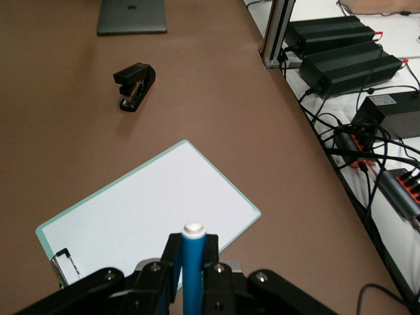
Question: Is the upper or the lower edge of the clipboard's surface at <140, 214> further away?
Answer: upper

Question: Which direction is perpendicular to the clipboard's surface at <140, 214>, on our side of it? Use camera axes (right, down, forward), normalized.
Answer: (0.05, -0.60, -0.80)

